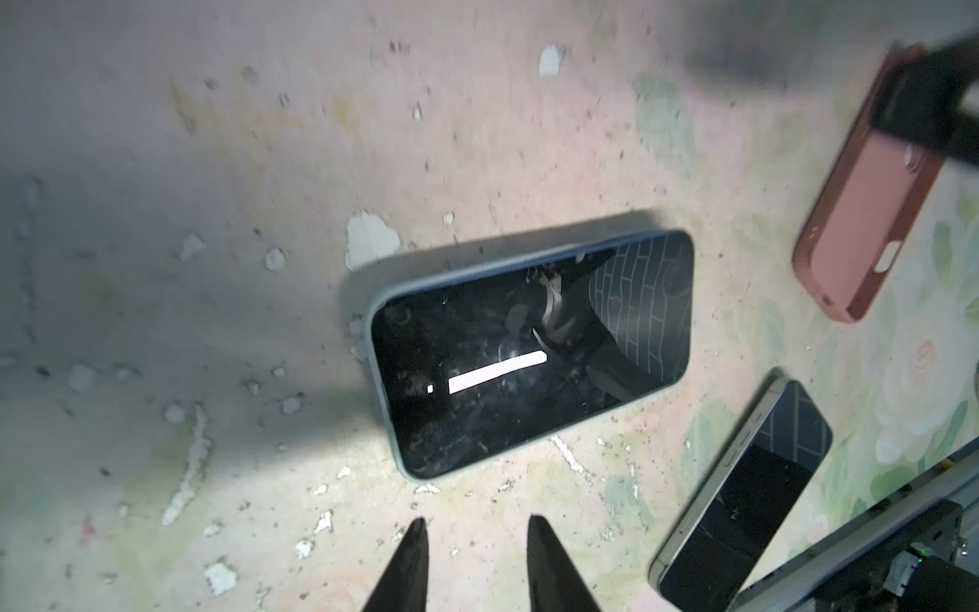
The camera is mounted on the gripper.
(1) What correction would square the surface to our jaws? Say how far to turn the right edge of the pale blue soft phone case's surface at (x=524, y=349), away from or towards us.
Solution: Turn it towards us by 20 deg
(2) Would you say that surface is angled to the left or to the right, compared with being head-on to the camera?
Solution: Right
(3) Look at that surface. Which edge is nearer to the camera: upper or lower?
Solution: Upper
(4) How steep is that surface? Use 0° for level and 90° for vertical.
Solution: 2 deg
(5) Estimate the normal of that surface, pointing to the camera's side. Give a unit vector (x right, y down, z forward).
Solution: [0.38, 0.10, -0.92]
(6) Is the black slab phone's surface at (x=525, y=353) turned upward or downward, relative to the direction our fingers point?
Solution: Up
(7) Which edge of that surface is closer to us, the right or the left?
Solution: Left
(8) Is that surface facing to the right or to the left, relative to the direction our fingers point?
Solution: Right
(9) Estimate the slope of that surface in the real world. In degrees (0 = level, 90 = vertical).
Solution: 2 deg
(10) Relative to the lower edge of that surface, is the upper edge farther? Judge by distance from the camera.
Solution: No
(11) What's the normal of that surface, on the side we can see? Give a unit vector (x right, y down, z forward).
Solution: [0.38, 0.10, -0.92]
